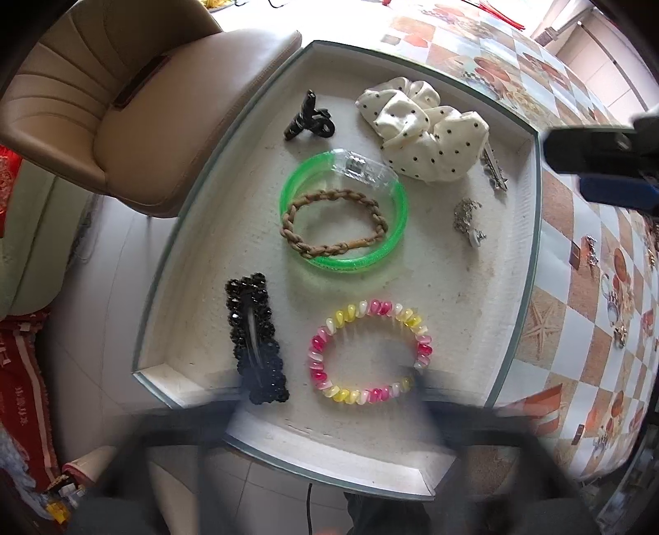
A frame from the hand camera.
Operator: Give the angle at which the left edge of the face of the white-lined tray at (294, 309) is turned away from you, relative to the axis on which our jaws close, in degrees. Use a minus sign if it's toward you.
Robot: 1
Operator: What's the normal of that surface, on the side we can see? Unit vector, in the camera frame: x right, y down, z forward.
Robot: x=-0.02, y=-0.14, z=-0.99
